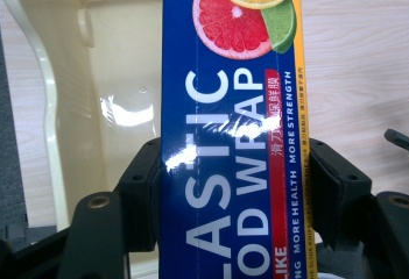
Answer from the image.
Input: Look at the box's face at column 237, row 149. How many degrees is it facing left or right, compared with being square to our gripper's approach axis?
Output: right by 3 deg
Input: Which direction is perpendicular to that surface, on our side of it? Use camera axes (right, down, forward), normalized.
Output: x=0.03, y=-0.14, z=-0.99
